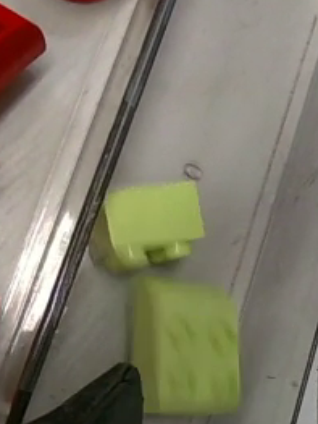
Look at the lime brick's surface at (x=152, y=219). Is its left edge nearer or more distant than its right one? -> Nearer.
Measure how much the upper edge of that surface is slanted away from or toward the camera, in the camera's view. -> Away by 7°.
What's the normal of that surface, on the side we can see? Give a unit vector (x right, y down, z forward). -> x=0.33, y=-0.12, z=-0.94
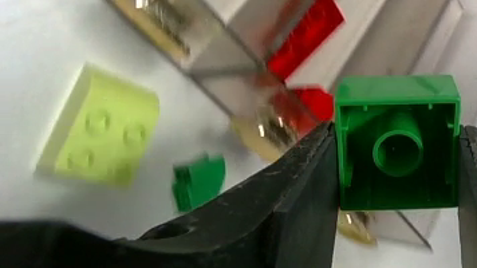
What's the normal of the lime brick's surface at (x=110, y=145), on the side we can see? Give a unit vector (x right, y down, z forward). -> x=0.55, y=0.05, z=-0.83
